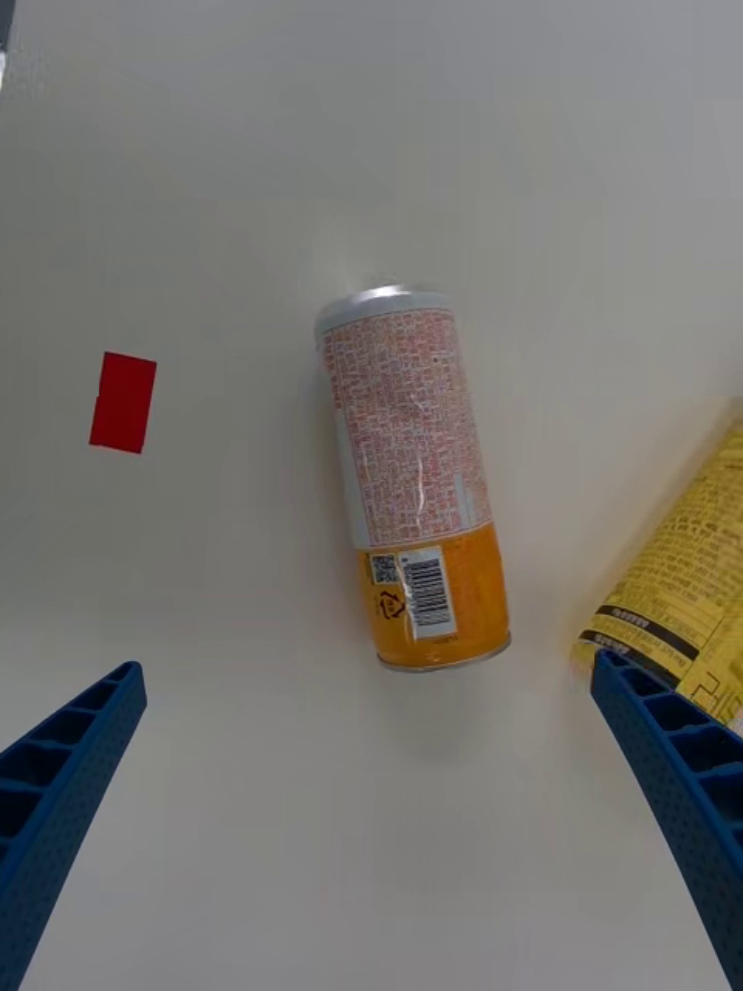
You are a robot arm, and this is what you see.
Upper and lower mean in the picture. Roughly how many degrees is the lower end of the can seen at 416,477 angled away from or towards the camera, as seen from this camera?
2° away.
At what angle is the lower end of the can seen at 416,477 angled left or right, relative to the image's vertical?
12° right.
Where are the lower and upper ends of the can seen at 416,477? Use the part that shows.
456,665 and 375,288
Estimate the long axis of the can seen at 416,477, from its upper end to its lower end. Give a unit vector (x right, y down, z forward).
x=0.21, y=0.98, z=0.04
